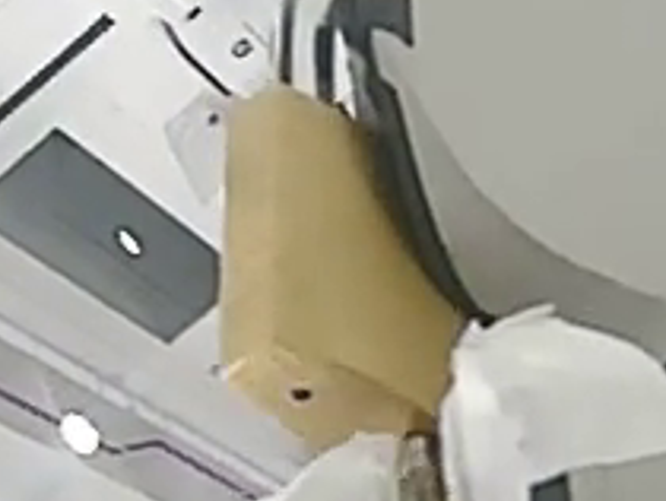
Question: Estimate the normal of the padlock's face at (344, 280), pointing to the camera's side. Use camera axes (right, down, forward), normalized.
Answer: [0.58, -0.46, -0.67]

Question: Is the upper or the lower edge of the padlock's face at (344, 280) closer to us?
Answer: lower

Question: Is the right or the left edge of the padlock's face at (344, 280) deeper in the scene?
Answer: right

